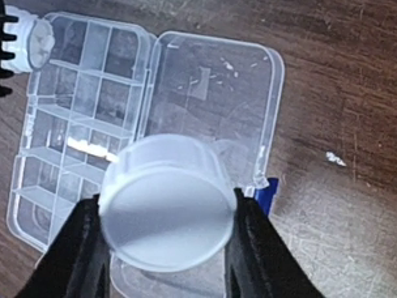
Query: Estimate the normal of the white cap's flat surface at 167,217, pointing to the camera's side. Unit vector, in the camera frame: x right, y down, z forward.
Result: (0.09, 0.45, -0.89)
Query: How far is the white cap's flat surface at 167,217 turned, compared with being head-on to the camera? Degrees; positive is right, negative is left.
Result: 2
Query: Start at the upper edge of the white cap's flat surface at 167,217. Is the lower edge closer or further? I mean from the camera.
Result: further
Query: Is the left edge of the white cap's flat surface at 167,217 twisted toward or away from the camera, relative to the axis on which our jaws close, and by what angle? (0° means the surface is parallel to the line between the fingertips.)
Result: 1° toward
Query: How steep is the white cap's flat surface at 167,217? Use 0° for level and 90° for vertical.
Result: 35°
